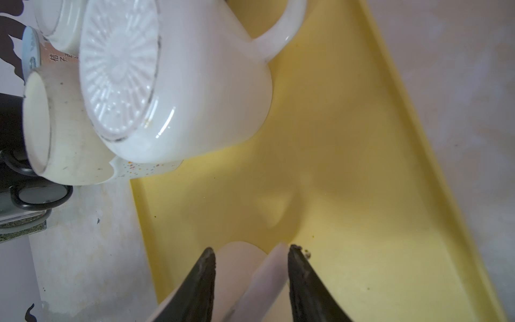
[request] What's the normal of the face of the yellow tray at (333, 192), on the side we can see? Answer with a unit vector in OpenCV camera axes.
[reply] [-0.47, 0.11, -0.88]
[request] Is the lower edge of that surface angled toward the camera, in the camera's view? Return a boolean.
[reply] False
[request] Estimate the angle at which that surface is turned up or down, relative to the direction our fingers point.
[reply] 22° up.
